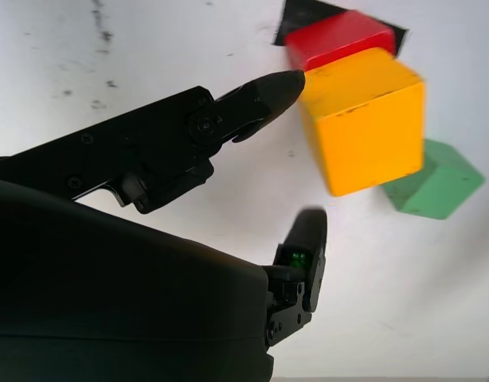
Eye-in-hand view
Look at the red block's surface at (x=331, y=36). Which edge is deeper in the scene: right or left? left
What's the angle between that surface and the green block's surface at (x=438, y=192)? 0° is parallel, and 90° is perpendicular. 90°
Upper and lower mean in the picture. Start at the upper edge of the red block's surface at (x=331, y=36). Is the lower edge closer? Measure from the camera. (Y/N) Y
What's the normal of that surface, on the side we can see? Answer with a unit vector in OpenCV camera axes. x=-0.32, y=-0.69, z=-0.65
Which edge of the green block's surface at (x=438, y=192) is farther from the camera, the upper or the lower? lower
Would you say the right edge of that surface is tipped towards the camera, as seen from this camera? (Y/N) N
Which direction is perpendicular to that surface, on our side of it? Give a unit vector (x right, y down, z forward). x=0.10, y=0.66, z=-0.74
